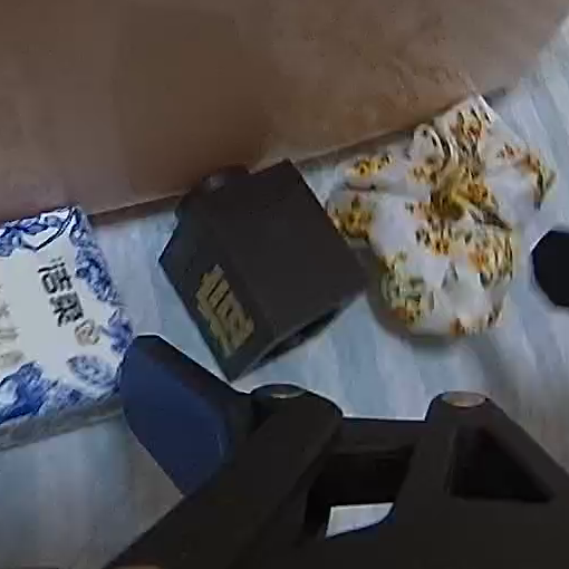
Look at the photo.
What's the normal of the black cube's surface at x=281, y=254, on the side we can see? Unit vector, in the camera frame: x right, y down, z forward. x=0.37, y=-0.43, z=-0.82
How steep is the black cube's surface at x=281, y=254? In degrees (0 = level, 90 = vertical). 3 degrees
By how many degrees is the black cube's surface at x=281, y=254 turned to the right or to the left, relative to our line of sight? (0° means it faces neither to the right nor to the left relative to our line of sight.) right by 24 degrees
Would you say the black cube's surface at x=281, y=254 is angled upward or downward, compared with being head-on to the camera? up
